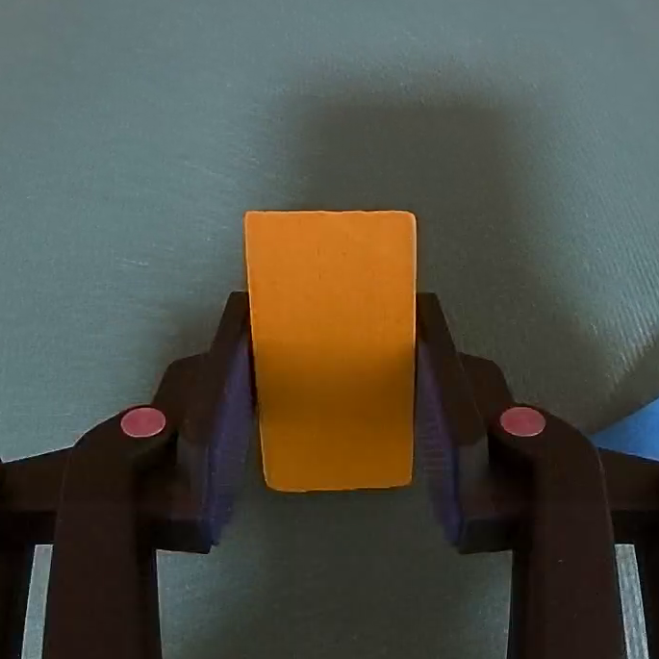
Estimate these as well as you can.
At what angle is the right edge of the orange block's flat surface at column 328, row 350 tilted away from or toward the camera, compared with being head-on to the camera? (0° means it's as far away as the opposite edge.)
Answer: 0°
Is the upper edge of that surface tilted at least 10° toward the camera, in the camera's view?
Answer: yes
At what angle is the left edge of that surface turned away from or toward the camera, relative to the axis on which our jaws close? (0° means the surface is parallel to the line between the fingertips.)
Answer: 0°
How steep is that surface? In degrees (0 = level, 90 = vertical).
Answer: 51°
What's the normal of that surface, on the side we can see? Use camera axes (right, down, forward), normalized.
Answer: x=0.00, y=0.41, z=-0.91
